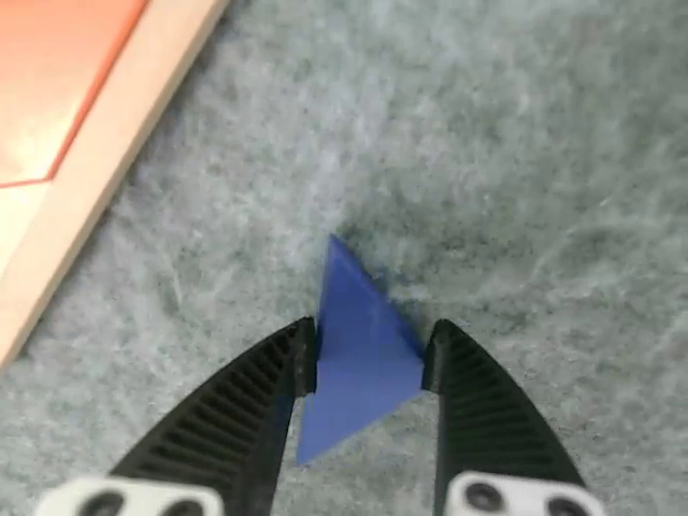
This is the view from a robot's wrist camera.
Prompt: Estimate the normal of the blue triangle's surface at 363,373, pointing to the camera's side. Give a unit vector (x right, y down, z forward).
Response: x=0.00, y=0.42, z=-0.91

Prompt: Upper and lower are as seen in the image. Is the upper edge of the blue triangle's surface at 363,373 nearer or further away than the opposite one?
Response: nearer

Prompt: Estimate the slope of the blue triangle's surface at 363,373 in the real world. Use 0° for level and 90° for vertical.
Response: 1°

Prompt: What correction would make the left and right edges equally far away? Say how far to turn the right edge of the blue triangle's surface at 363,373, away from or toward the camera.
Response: turn it toward the camera by 3°

